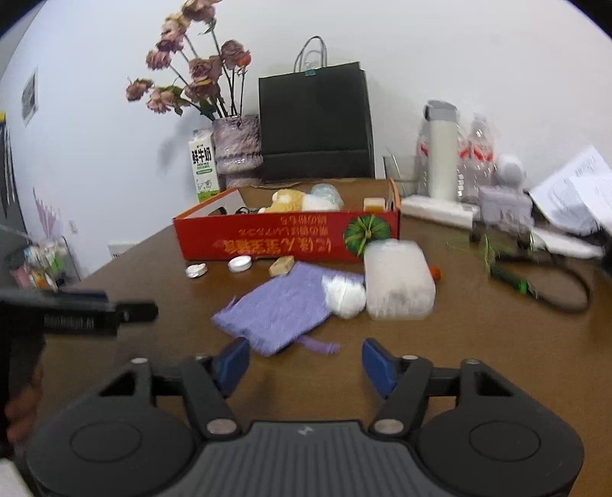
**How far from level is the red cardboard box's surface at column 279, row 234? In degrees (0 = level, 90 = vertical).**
87°.

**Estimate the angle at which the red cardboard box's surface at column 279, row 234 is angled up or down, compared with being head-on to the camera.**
Down by 25°.

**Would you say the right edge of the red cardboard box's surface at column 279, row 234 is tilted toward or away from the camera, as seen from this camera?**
Toward the camera.

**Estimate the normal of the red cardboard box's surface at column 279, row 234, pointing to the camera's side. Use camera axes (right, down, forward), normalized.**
x=-0.23, y=0.45, z=-0.86

